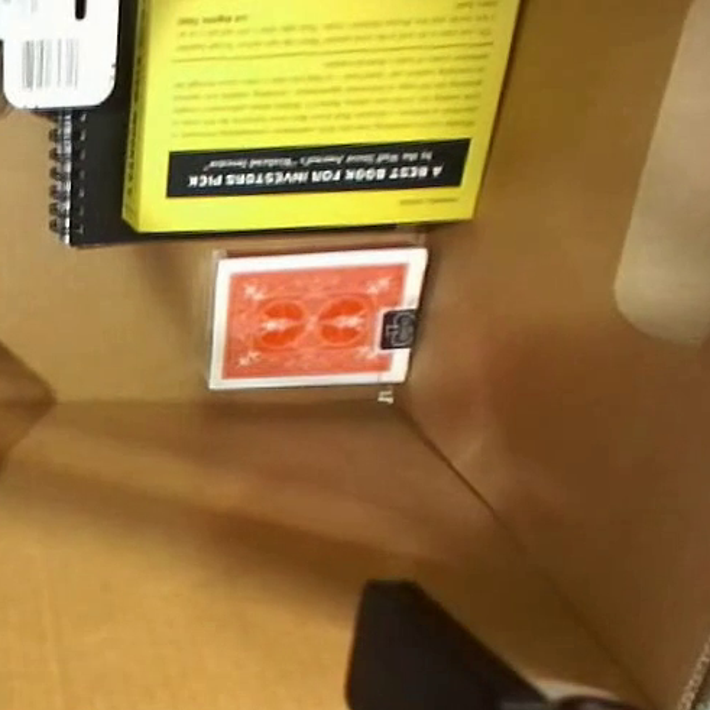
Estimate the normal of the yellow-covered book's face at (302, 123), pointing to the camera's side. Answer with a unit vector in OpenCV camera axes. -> [0.26, 0.36, -0.90]
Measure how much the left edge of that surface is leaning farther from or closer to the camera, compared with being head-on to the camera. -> 13 degrees closer
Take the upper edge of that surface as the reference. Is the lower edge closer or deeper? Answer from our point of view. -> Deeper
